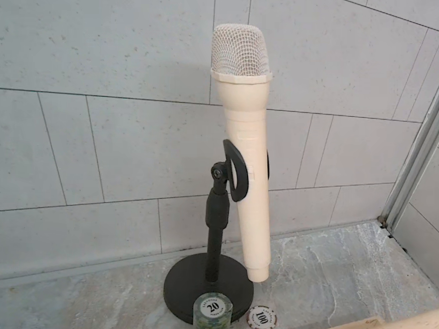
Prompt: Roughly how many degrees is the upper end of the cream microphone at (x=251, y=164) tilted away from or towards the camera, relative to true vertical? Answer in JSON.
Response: {"direction": "away", "degrees": 8}

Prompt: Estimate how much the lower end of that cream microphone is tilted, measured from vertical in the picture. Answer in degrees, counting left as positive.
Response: -6

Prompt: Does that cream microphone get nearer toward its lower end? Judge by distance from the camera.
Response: nope

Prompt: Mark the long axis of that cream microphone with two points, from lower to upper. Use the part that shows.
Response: (x=262, y=281) and (x=236, y=24)

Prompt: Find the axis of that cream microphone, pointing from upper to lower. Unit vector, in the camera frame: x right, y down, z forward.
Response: [0.11, 0.92, 0.37]

